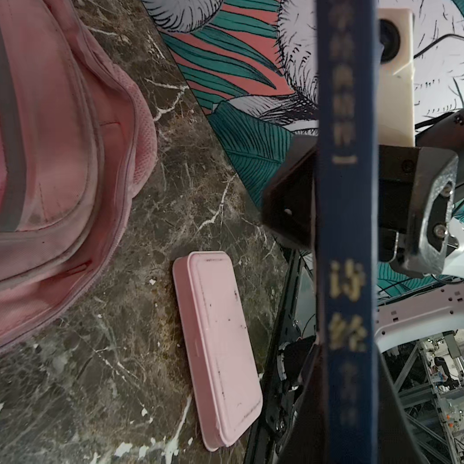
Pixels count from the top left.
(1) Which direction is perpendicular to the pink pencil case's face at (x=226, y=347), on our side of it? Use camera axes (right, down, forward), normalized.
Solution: (0.81, -0.32, -0.50)
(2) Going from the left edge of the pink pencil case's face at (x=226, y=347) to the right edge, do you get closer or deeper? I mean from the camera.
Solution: deeper
